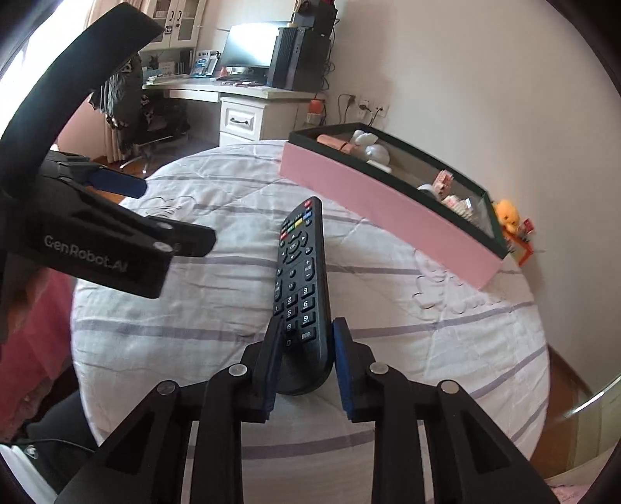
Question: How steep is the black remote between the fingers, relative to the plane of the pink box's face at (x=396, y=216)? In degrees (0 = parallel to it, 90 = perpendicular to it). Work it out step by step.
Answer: Ends: lower (x=308, y=394); upper (x=298, y=197)
Axis, upper to lower (right, down, forward): (0.06, 0.69, -0.72)
Other normal: (-0.51, 0.45, -0.74)
Result: 54 degrees.

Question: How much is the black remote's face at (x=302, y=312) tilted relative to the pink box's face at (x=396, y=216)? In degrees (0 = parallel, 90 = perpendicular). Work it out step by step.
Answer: Normal (right, down, forward): (-0.66, -0.52, -0.55)
Other normal: (-0.51, 0.45, -0.74)
Result: 59 degrees.

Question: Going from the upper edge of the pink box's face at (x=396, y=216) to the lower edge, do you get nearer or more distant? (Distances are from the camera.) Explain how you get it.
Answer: Normal (right, down, forward): (-0.51, 0.45, -0.74)
Result: More distant.

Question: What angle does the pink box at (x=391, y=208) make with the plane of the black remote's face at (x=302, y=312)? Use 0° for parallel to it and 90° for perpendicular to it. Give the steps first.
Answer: Ends: right (x=492, y=278); left (x=281, y=153)
Axis, left to right (right, down, forward): (0.82, 0.52, -0.26)
Other normal: (-0.66, -0.52, -0.55)
Result: 42 degrees.

